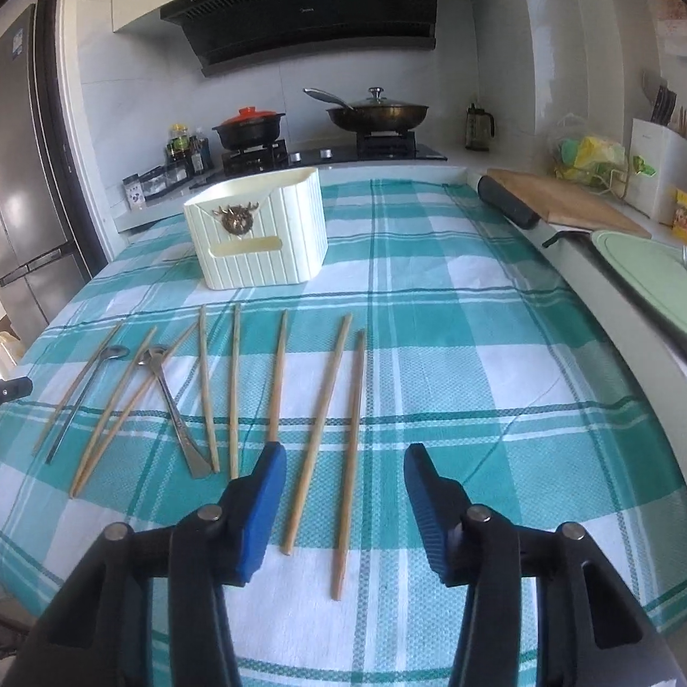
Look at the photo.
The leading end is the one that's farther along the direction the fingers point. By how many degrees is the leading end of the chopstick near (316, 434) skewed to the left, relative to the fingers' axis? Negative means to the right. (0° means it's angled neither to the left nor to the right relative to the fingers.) -10
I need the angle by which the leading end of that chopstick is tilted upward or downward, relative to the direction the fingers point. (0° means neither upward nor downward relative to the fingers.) up by 29 degrees
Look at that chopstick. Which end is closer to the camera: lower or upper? lower
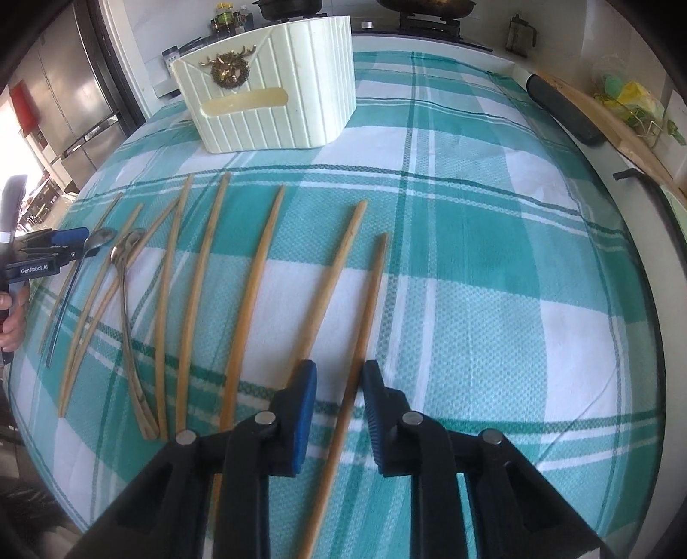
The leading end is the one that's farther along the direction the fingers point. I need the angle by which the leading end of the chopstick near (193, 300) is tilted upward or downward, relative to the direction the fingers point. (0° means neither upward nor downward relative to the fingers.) up by 48 degrees
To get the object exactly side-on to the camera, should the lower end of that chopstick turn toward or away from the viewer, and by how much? turn it away from the viewer by 31 degrees
